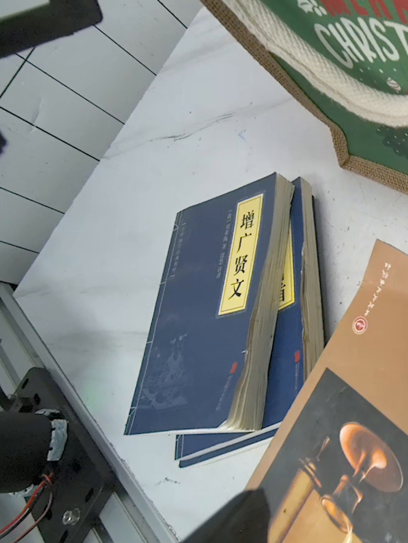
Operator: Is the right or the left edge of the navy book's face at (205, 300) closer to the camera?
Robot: Right.
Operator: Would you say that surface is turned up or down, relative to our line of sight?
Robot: Up.
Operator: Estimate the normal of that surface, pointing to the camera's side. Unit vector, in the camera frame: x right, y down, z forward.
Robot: x=-0.81, y=-0.34, z=-0.48
